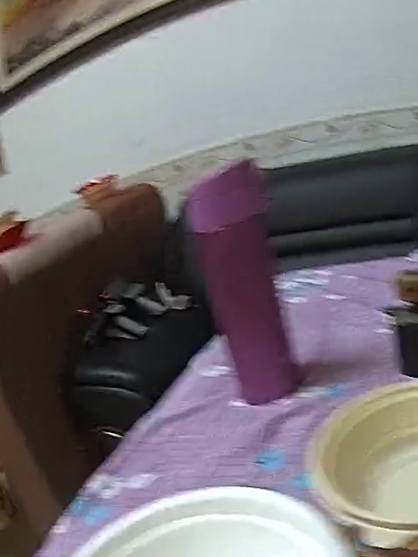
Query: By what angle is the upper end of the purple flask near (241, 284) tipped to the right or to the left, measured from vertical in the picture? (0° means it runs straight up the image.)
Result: left by 13°
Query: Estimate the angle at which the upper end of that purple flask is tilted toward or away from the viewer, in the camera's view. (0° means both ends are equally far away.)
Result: toward by 17°
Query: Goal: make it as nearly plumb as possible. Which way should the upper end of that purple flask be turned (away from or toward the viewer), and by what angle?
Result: 0°
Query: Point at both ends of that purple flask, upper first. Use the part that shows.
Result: (216, 166) and (271, 402)
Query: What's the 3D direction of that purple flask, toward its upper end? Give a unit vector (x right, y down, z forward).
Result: (-0.27, -0.93, -0.25)
